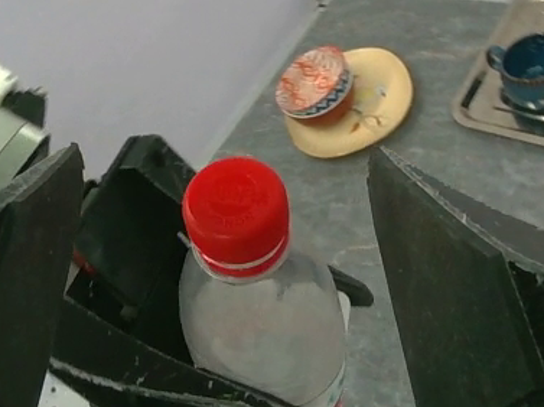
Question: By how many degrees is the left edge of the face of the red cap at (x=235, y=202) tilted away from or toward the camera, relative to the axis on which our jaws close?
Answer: Away by 3°

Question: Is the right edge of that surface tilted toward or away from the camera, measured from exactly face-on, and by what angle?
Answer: Toward by 4°

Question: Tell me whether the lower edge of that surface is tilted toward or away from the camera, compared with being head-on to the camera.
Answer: Toward

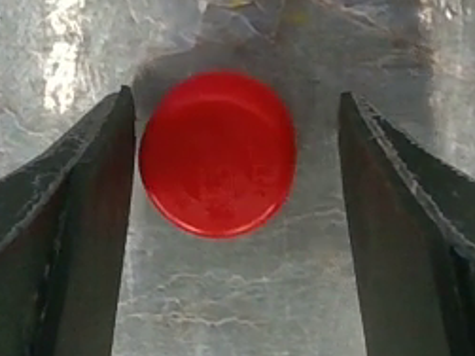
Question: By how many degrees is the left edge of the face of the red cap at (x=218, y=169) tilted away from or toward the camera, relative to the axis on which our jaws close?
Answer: Away by 5°

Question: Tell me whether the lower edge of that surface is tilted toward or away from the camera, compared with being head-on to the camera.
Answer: Away

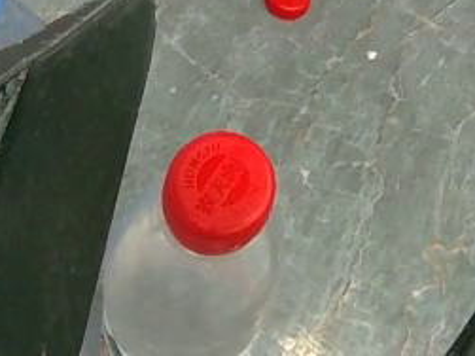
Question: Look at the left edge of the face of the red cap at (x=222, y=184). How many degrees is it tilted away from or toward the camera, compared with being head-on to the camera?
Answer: Toward by 5°

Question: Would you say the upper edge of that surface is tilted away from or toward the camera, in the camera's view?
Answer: Away

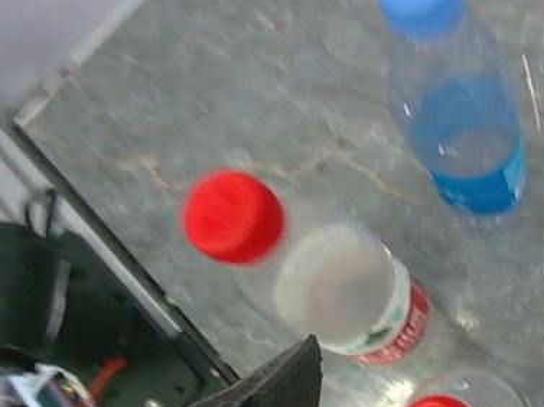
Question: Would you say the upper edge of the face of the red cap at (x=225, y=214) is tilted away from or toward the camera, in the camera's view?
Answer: Away

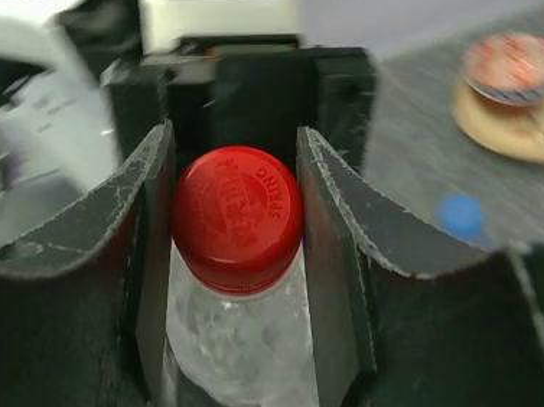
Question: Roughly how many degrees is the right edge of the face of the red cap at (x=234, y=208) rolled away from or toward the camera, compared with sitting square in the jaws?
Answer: Toward by 4°

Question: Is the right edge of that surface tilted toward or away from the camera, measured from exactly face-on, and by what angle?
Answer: Toward by 5°

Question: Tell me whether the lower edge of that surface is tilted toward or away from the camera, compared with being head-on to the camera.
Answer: Toward

